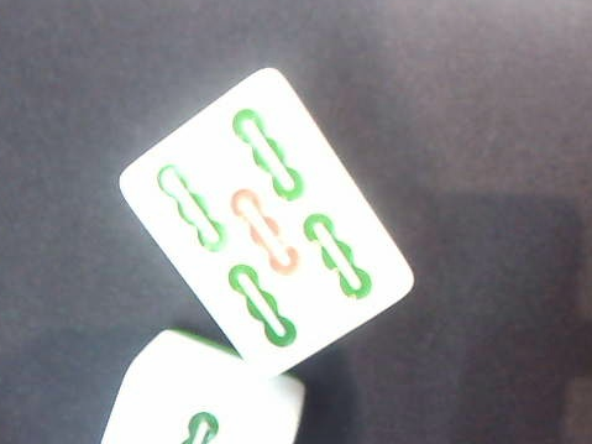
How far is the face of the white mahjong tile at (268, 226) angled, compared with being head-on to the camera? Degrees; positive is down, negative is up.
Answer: 9
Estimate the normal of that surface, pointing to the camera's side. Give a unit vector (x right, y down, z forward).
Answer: x=-0.09, y=0.15, z=-0.99
